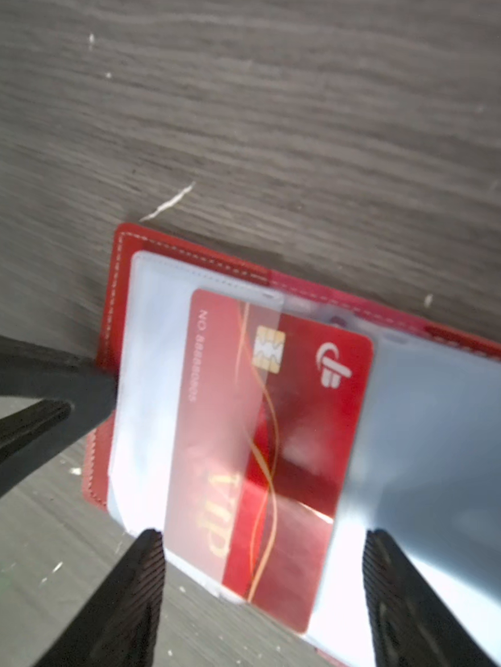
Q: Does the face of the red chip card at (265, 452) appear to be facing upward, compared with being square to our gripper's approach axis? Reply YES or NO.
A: YES
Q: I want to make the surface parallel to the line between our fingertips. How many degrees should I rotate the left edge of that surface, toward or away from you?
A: turn it 24° toward me
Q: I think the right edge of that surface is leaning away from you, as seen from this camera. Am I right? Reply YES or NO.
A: NO
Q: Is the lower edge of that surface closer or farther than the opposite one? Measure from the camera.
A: farther
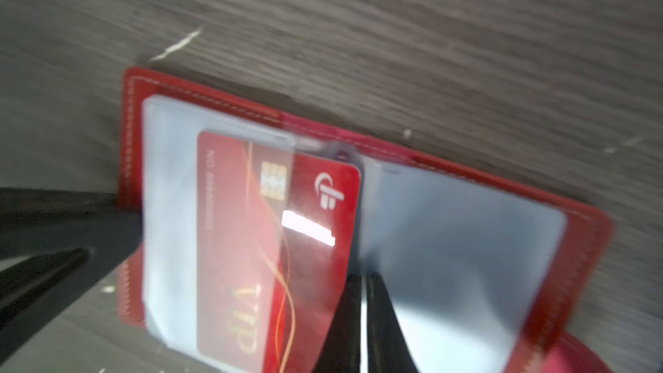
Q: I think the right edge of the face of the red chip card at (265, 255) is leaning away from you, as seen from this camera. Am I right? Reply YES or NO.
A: NO
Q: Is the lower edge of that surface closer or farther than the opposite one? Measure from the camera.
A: farther
